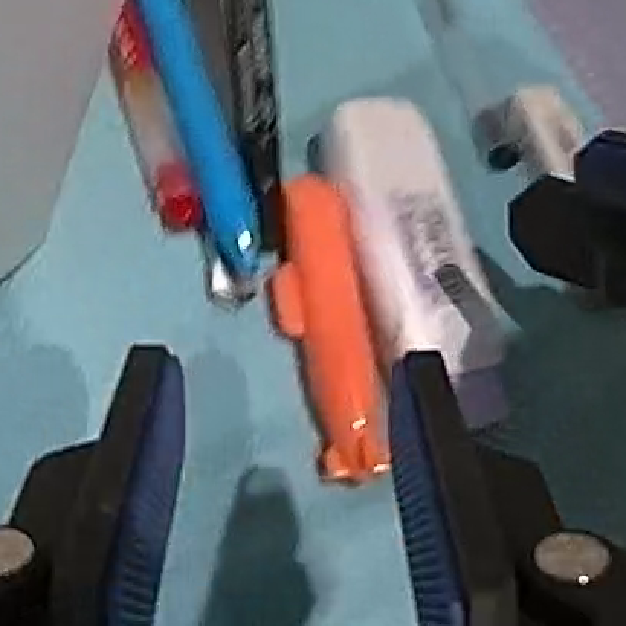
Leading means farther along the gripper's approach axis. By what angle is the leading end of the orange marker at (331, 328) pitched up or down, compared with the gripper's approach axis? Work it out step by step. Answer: Ends: upper (299, 176); lower (364, 480)
Axis, lower to upper (right, down, forward): [-0.19, -0.91, 0.36]
Fingers: [-0.02, -0.44, 0.90]
Result: 42° up
